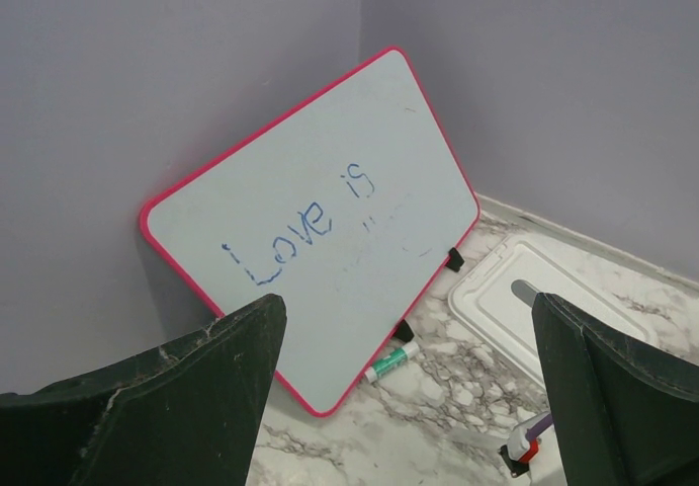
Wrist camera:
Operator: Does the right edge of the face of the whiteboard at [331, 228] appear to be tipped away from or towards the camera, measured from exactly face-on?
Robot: away
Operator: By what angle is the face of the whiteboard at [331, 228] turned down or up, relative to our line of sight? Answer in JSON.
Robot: {"direction": "up", "degrees": 4}
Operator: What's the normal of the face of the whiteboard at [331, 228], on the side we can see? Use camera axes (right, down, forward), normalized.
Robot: x=0.60, y=-0.03, z=-0.80
